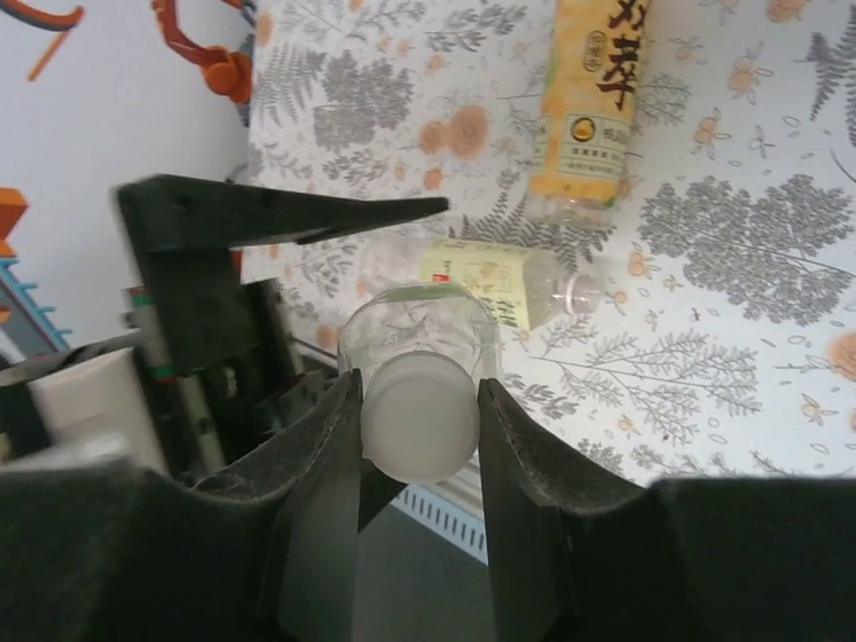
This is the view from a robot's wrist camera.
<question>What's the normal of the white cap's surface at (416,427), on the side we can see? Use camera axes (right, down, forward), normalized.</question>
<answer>x=0.02, y=0.12, z=-0.99</answer>
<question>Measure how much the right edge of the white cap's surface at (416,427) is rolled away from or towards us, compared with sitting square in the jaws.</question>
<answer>away by 2°</answer>
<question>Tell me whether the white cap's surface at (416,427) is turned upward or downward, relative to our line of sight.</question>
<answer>down</answer>
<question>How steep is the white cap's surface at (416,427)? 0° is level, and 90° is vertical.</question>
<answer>42°</answer>
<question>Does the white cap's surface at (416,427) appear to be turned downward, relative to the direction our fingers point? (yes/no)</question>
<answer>no</answer>
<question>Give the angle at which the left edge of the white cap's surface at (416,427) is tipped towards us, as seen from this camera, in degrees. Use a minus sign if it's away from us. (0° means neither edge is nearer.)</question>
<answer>0</answer>
